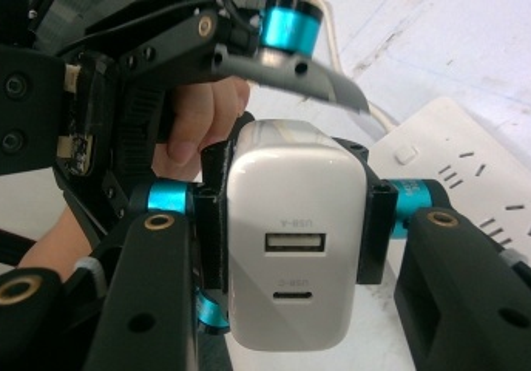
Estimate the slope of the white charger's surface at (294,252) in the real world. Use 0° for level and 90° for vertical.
65 deg

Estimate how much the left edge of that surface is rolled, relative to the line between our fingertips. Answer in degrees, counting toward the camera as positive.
-1

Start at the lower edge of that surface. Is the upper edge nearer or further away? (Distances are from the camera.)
Nearer

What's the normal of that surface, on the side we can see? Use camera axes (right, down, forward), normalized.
x=0.02, y=0.26, z=-0.96

